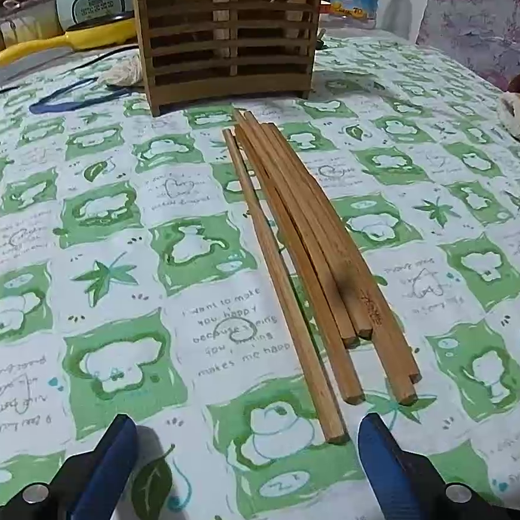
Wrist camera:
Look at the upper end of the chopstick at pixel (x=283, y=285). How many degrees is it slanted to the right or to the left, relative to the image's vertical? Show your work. Ends: upper (x=224, y=130); lower (x=335, y=443)
Result: 20° to the left
